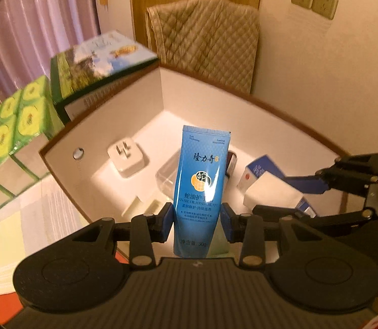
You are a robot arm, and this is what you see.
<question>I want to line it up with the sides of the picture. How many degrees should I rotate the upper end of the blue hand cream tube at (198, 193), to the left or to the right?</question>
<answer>Turn it left by 8°.</answer>
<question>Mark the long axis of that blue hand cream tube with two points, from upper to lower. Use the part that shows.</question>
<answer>(207, 128) and (189, 258)</answer>
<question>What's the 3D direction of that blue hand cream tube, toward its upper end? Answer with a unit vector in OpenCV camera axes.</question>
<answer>(0.15, -0.98, 0.15)</answer>
